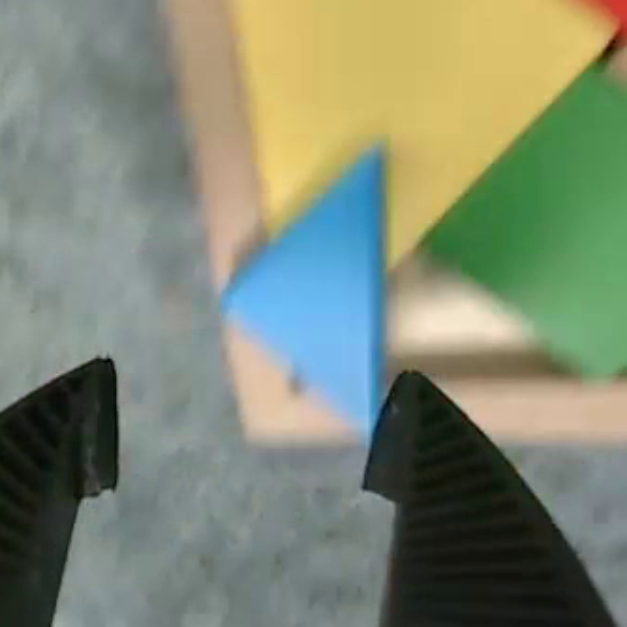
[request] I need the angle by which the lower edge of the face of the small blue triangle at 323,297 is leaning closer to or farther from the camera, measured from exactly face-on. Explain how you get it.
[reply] Normal (right, down, forward): (-0.18, 0.39, -0.91)
Result: Farther by 22°.
